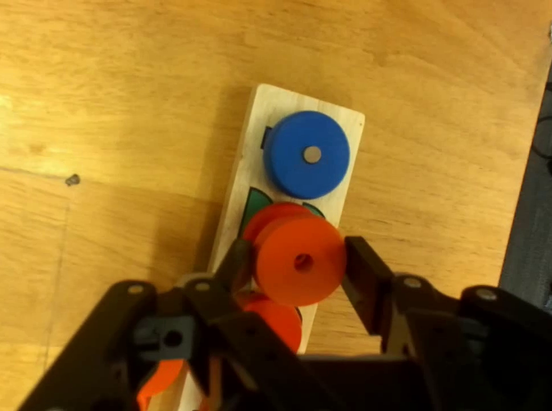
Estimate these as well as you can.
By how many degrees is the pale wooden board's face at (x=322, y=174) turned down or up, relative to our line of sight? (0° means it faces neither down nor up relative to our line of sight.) down by 4°
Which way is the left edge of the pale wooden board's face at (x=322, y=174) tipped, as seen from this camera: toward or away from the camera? toward
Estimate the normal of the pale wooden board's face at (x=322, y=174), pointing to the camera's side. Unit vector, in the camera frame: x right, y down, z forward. x=0.28, y=0.13, z=-0.95
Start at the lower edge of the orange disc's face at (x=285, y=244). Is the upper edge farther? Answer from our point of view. no
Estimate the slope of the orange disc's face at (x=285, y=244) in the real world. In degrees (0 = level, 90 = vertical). 9°
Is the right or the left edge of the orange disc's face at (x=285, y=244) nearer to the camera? left
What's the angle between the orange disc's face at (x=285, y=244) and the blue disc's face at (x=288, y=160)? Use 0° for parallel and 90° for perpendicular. 6°
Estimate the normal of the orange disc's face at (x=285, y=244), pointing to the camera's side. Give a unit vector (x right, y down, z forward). x=0.18, y=0.15, z=-0.97
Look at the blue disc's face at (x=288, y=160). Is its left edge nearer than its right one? yes
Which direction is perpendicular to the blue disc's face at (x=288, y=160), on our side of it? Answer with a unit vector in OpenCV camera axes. x=0.28, y=0.13, z=-0.95
